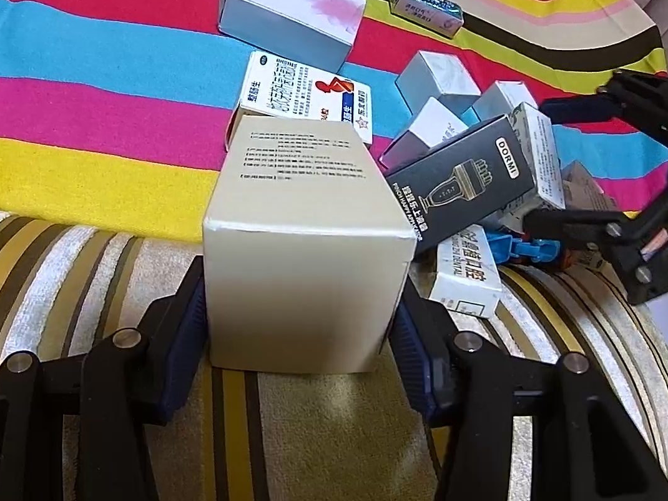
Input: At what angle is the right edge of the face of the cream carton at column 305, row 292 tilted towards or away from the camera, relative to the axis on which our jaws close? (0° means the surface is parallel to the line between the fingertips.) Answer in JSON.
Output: {"direction": "away", "degrees": 1}
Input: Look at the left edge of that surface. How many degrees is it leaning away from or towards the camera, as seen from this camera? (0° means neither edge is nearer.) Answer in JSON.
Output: {"direction": "towards", "degrees": 3}
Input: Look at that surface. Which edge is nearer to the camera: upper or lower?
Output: Upper.
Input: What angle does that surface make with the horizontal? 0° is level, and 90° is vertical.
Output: 54°.
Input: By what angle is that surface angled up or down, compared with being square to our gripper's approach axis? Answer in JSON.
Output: {"direction": "down", "degrees": 4}
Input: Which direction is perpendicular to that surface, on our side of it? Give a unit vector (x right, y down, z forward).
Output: [0.11, 0.54, -0.84]
